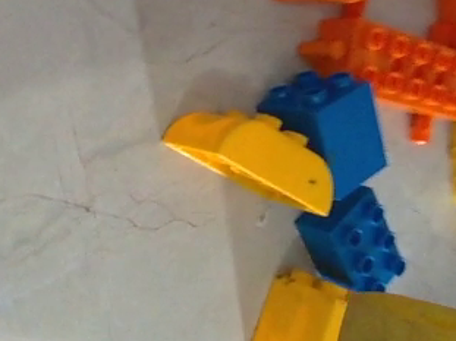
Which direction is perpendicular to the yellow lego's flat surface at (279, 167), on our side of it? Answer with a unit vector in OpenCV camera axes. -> x=0.66, y=0.17, z=-0.73
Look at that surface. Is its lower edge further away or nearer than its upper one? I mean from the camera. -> further away
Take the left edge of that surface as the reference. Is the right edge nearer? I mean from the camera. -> no
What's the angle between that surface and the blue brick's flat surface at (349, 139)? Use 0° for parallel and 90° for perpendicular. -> 0 deg
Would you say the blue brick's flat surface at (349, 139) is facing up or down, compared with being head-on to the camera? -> down
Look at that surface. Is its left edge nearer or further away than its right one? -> nearer
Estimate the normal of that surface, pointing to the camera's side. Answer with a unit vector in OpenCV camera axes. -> x=0.66, y=0.17, z=-0.73
